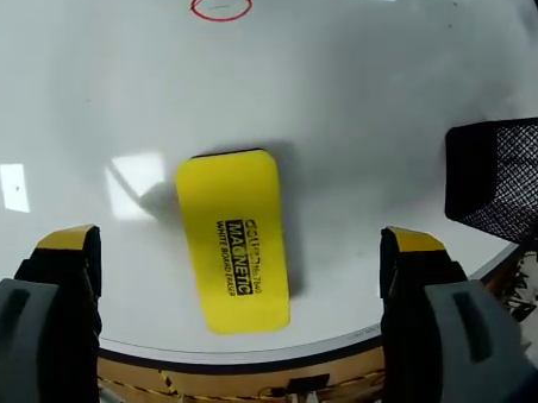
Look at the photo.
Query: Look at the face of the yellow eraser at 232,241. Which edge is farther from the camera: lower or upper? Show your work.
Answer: Normal (right, down, forward): (0.07, 0.24, -0.97)
Result: Lower.
